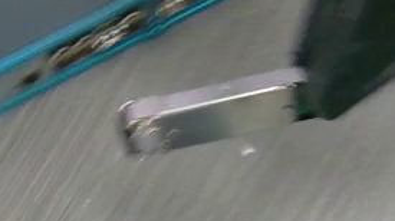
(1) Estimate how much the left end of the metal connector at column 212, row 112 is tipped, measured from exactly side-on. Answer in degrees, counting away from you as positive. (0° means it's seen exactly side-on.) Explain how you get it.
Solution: Ends: left column 122, row 134; right column 307, row 89
Axis, right to left (right, down, forward): [-0.98, 0.21, 0.00]
Result: -2
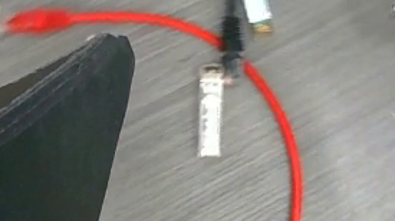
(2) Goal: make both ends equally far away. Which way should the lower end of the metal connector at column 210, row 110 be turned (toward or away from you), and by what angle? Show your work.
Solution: Ends: lower column 208, row 157; upper column 213, row 65
Axis, upper to lower (right, down, forward): [-0.04, 1.00, 0.01]
Result: turn it toward me by 1°
